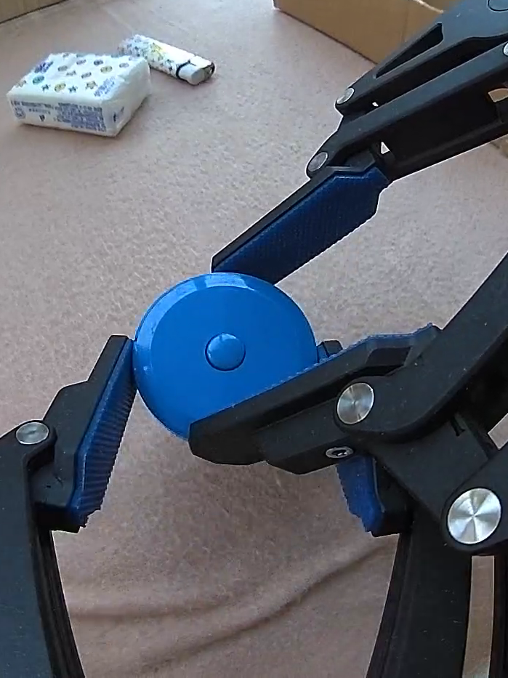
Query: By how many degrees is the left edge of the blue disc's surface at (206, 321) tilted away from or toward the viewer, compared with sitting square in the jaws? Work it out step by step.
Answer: Normal (right, down, forward): [0.10, -0.13, -0.99]
Line between the fingertips: [1.00, -0.01, 0.08]
Result: toward by 1 deg
